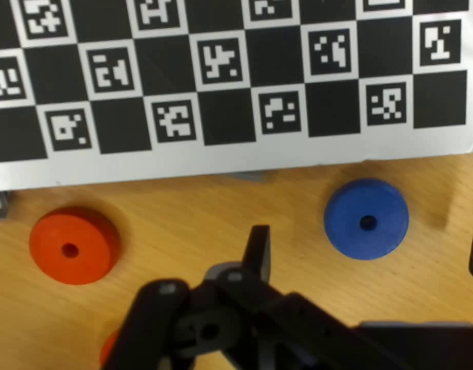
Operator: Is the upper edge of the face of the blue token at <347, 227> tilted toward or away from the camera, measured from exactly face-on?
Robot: Toward
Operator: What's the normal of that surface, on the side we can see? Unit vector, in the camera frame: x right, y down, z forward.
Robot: x=-0.15, y=0.29, z=-0.95
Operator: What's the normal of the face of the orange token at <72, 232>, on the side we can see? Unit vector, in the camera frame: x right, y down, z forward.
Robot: x=-0.15, y=0.31, z=-0.94
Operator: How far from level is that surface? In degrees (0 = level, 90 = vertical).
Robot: 1°
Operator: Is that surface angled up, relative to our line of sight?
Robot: No
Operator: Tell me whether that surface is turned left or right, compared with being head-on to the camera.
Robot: Left
